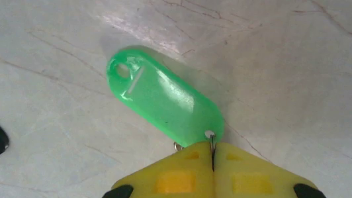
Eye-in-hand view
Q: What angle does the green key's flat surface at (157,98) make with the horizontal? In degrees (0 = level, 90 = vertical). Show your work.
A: Normal (right, down, forward): (-0.23, 0.47, -0.85)
Up: (-0.23, 0.57, -0.78)
Result: 7°
